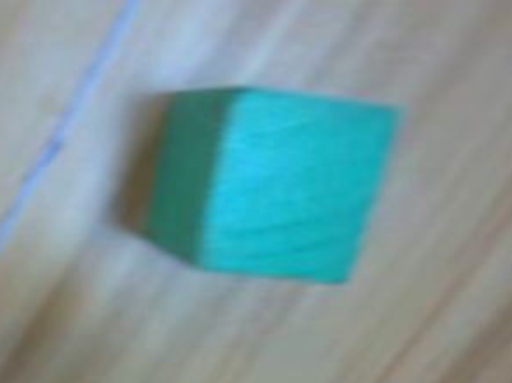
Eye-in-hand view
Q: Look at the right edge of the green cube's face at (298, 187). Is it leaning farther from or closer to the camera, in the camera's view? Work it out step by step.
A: Normal (right, down, forward): (0.43, 0.08, -0.90)
Result: Farther.
